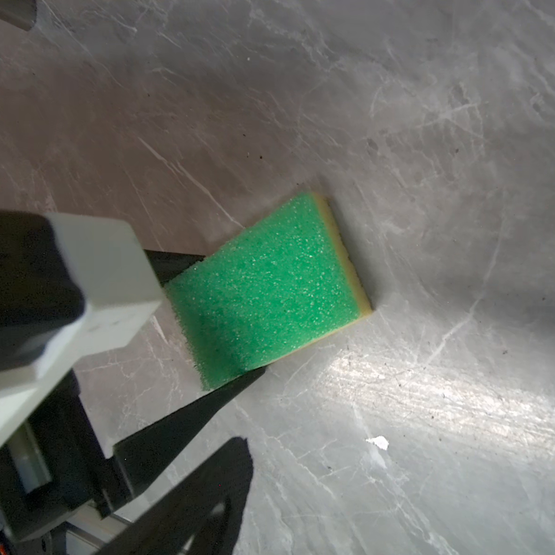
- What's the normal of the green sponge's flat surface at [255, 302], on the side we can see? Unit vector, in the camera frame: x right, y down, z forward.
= (-0.63, 0.12, -0.77)
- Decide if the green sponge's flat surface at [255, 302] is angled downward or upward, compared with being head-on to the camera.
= down
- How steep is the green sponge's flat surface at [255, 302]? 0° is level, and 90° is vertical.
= 2 degrees
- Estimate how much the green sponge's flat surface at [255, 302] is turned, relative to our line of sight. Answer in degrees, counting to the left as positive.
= 43
